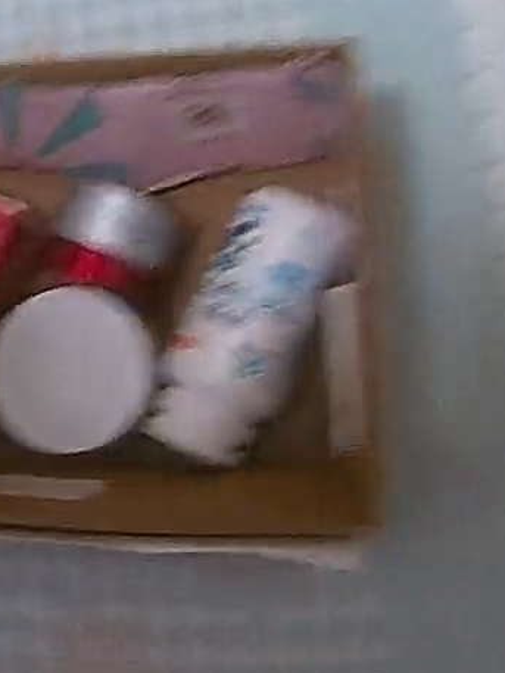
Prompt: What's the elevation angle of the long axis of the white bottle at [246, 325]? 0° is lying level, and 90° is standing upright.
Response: 4°

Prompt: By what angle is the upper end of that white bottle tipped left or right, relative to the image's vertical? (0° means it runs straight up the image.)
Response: 24° right

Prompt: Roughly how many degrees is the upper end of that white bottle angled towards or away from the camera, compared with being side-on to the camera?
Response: 1° towards the camera

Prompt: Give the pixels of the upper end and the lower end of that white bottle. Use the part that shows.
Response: [304, 194] and [187, 456]

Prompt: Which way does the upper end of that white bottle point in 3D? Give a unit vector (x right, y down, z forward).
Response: [0.40, -0.91, -0.03]

